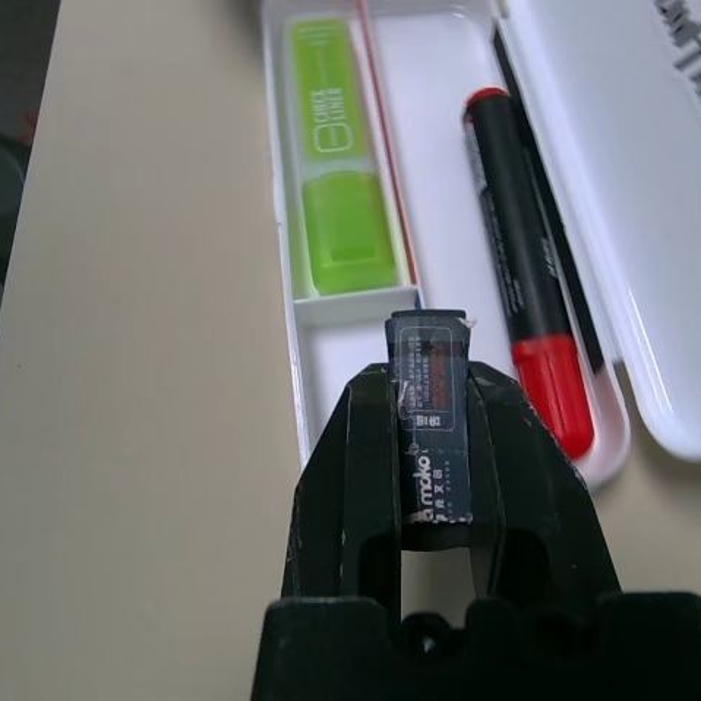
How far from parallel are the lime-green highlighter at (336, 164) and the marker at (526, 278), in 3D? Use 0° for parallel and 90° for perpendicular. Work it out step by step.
Ends: upper (316, 19); lower (354, 291)
Axis, lower to upper (right, down, forward): [-0.12, -0.93, 0.36]
Other ends: upper (477, 91); lower (572, 459)
Other axis, lower to upper: [-0.11, -0.92, 0.38]
Result: 1 degree
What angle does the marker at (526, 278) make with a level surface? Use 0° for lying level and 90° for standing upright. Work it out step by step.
Ends: upper (477, 91); lower (572, 459)
Axis, lower to upper (right, down, forward): [-0.11, -0.92, 0.38]
Up: [-0.04, -0.37, -0.93]
Result: 0 degrees
